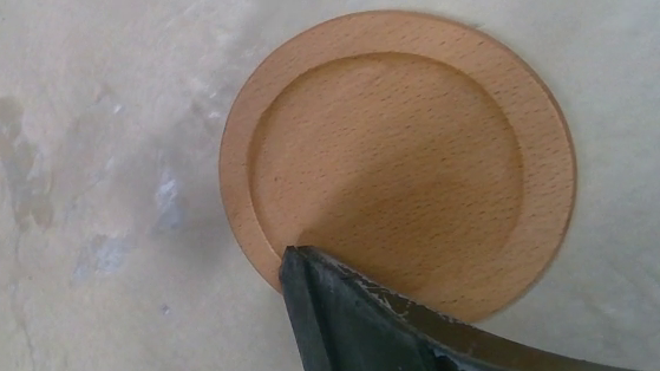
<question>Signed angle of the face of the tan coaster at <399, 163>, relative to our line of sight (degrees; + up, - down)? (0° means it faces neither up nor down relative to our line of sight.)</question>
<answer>-10</answer>
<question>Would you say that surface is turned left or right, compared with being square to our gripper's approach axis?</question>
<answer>left</answer>
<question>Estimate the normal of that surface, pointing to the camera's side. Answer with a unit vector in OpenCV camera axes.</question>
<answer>x=-0.23, y=0.20, z=-0.95</answer>
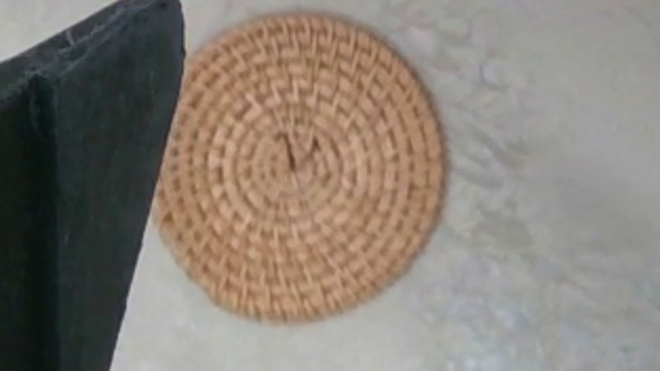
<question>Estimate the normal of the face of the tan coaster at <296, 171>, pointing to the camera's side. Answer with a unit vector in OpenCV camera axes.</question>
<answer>x=-0.05, y=0.19, z=-0.98</answer>
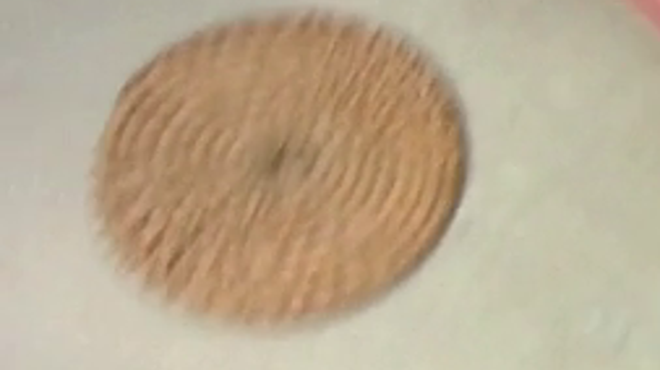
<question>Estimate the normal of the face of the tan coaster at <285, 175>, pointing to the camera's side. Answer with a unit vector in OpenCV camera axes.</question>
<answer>x=-0.32, y=-0.17, z=-0.93</answer>
